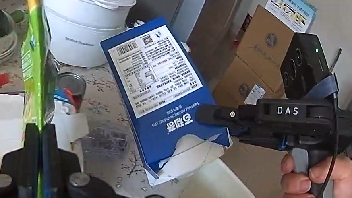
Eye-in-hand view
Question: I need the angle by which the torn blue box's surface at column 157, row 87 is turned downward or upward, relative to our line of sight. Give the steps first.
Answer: Normal (right, down, forward): (0.02, -0.34, -0.94)
Result: Up by 23°.

